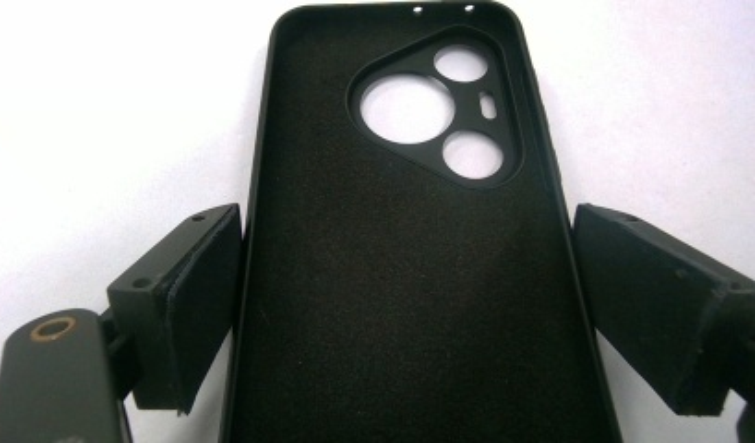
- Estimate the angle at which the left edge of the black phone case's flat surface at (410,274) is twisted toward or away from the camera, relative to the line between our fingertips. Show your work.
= Normal (right, down, forward): [0.01, -0.44, -0.90]
Line between the fingertips: [1.00, 0.00, 0.03]
Result: away from the camera by 1 degree
